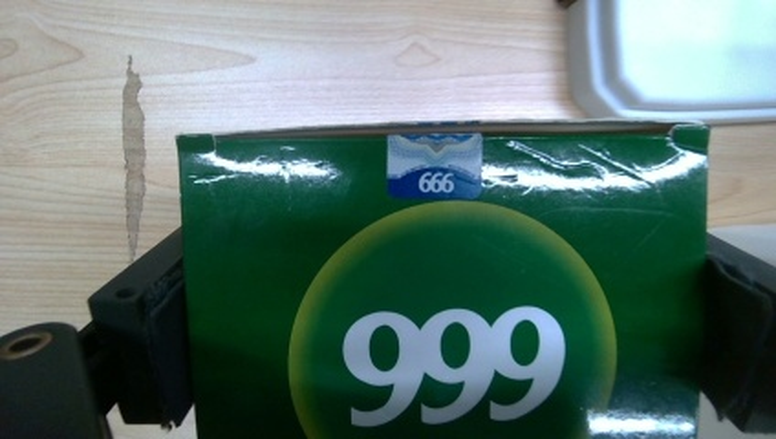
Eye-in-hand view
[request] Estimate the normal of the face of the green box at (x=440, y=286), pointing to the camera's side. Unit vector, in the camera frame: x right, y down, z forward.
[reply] [0.02, 0.09, -1.00]
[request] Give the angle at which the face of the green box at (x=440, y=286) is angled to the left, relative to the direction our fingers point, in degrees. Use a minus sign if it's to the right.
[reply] -1
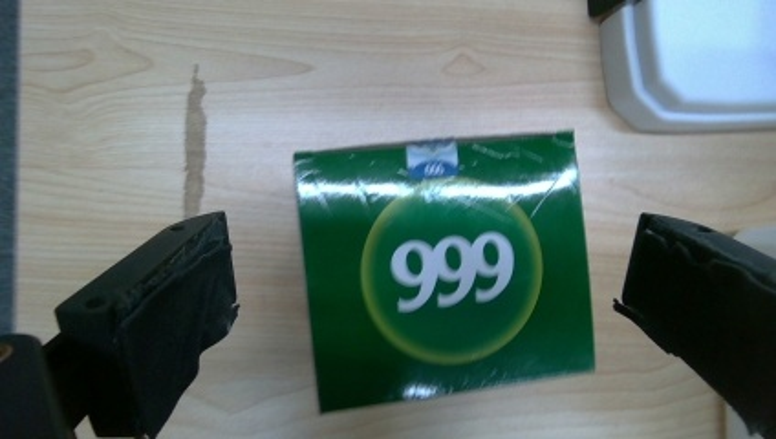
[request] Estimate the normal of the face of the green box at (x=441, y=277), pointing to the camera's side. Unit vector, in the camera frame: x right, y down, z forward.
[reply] [0.10, 0.01, -1.00]
